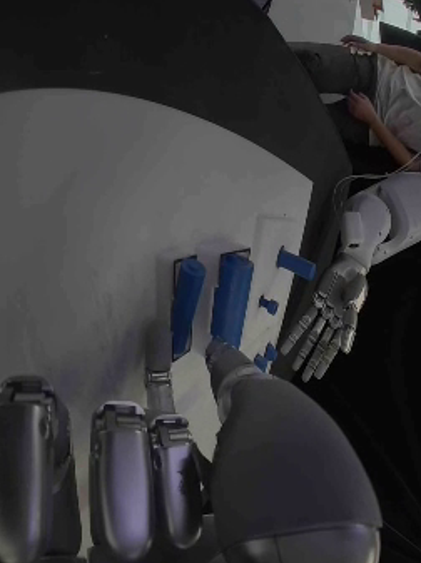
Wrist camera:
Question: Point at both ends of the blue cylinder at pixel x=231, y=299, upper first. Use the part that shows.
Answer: x=239, y=255 and x=223, y=343

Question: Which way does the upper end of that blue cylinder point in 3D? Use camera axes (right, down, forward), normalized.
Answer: [0.16, -0.95, -0.29]

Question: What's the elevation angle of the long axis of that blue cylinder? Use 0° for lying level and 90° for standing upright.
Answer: 1 degree

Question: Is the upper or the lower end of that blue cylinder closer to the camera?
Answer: The upper end

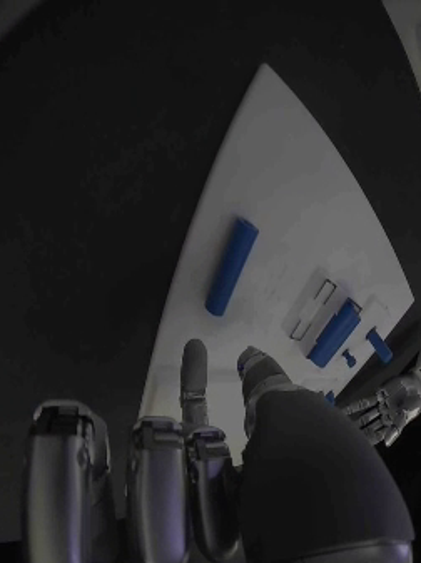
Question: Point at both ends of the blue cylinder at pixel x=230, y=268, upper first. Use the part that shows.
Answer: x=248, y=222 and x=213, y=313

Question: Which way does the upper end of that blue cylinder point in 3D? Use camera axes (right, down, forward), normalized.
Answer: [0.36, -0.85, -0.38]

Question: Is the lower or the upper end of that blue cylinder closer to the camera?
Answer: The upper end

